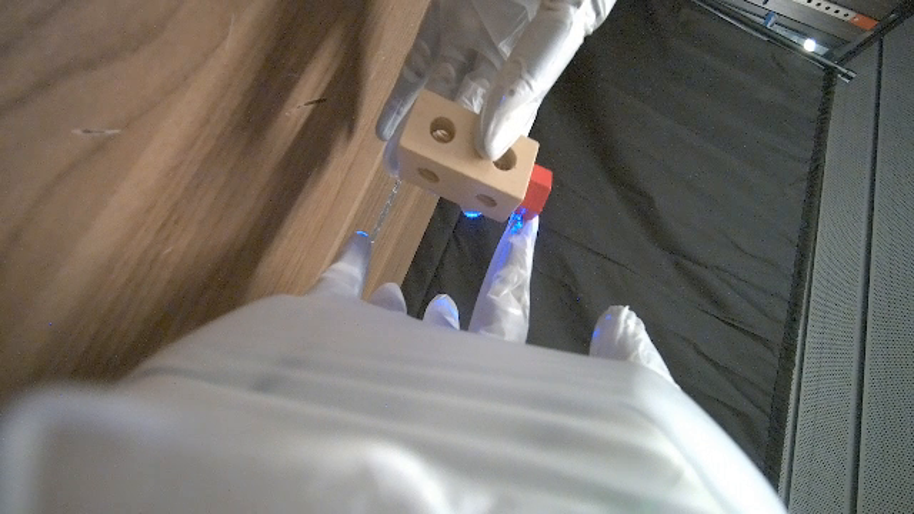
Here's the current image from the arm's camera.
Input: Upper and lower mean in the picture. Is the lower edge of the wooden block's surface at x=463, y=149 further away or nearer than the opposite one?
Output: Nearer
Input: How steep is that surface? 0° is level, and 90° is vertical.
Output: 83 degrees
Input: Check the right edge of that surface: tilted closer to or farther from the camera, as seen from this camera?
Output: Farther
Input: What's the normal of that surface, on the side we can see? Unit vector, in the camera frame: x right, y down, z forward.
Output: (0.11, -0.16, -0.98)
